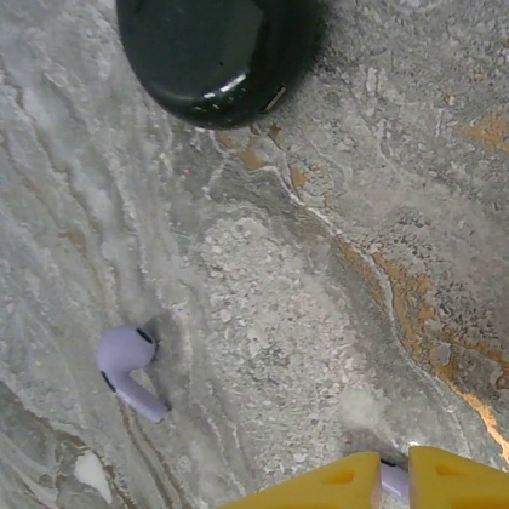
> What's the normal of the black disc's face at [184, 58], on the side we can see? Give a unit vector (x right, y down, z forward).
x=-0.65, y=0.15, z=-0.75
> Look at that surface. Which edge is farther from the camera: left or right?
Left.
